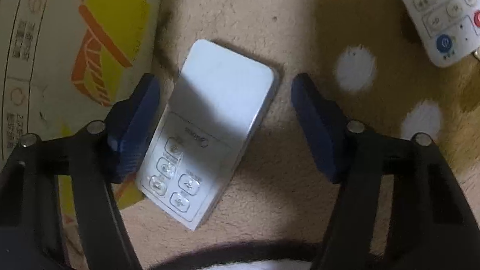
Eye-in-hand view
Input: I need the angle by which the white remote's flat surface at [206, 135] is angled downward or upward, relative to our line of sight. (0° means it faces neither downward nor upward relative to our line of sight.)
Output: 6 deg down
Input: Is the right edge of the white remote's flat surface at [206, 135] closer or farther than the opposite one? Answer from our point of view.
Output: closer
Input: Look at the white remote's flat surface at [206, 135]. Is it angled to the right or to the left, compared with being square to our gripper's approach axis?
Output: left
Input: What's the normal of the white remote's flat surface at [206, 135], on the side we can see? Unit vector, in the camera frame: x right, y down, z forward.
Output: (-0.36, 0.10, -0.93)
